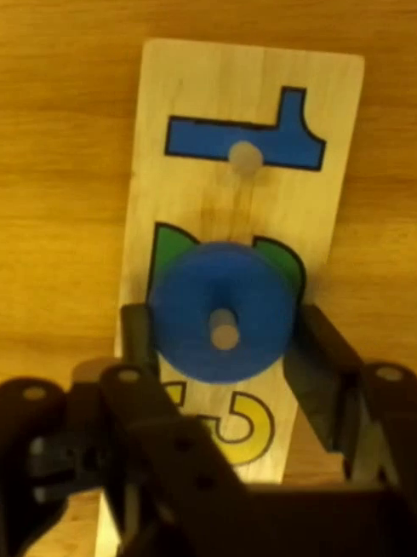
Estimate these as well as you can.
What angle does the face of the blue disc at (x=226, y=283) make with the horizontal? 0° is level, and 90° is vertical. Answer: 7 degrees
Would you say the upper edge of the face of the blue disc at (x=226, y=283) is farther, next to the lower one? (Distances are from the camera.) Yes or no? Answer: no
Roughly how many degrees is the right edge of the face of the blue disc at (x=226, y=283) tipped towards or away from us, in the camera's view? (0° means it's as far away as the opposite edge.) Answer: away from us by 5 degrees
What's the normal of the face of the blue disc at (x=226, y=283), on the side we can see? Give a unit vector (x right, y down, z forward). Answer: (0.06, 0.19, -0.98)
